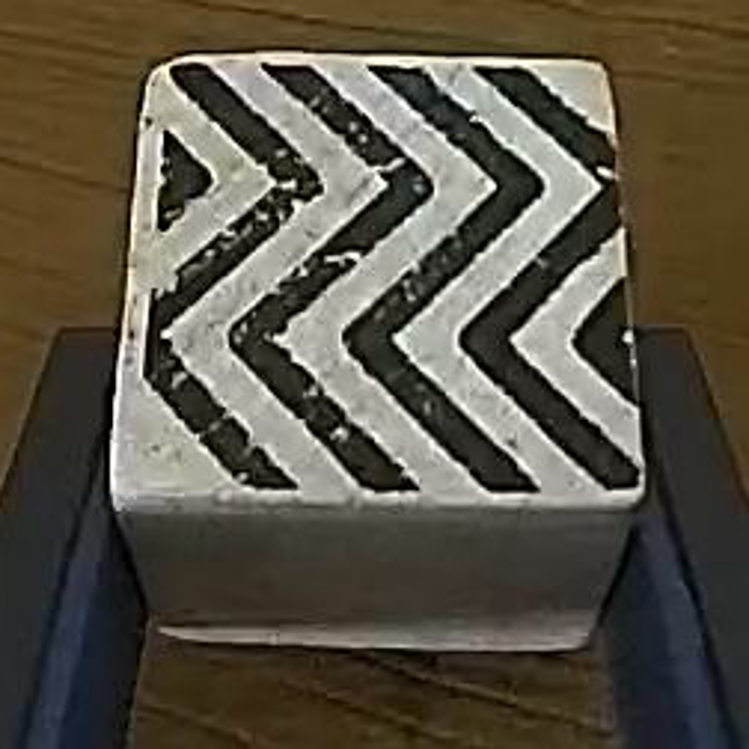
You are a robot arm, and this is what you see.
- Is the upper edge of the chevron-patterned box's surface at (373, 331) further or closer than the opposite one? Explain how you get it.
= Normal (right, down, forward): (0.01, -0.53, -0.85)
Result: Further
